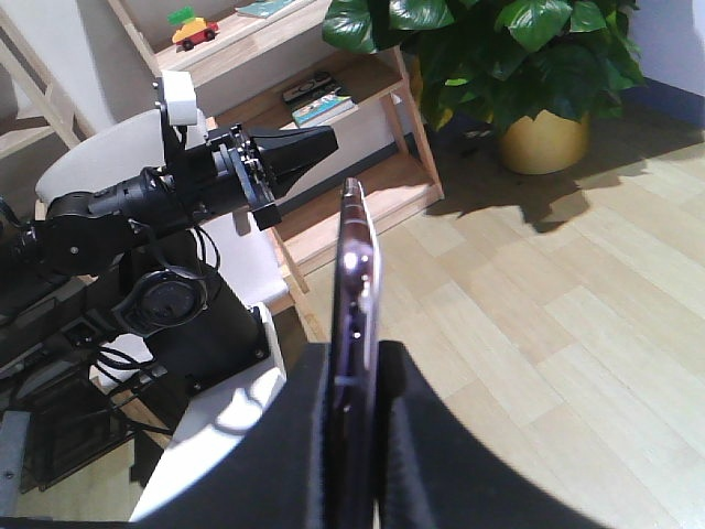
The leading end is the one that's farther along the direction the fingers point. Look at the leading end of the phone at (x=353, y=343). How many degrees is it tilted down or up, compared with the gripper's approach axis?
36 deg up
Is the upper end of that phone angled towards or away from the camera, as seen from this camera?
away
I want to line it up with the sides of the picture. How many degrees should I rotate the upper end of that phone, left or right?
turn it 2 deg left
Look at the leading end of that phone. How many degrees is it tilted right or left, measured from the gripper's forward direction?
2 deg right
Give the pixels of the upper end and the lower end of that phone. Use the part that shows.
(x=359, y=179) and (x=347, y=528)
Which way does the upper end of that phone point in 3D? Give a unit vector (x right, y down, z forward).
(0.03, -0.86, 0.52)
